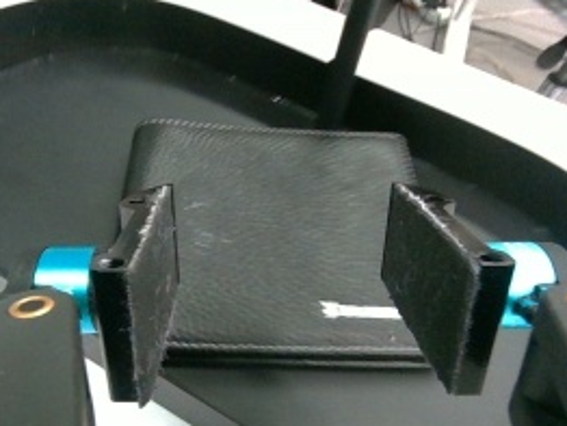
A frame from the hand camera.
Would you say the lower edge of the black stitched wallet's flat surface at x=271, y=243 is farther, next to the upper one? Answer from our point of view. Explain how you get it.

Normal (right, down, forward): (0.18, -0.58, -0.80)
Result: nope

